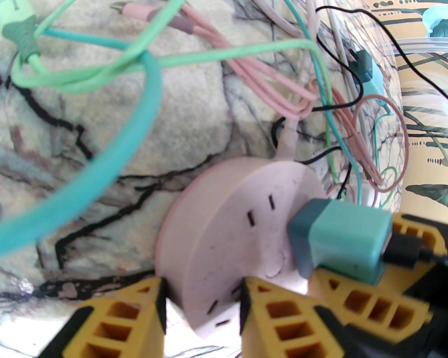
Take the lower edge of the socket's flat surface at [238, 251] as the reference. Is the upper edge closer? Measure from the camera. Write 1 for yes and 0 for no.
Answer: 1
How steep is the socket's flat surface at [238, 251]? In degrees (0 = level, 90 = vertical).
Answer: 1°
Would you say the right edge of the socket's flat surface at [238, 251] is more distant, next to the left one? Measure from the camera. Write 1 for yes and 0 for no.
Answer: 1
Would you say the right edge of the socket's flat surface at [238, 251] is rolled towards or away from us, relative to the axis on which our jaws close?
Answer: Away
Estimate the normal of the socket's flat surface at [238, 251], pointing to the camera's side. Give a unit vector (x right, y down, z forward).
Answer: (0.57, 0.12, -0.81)
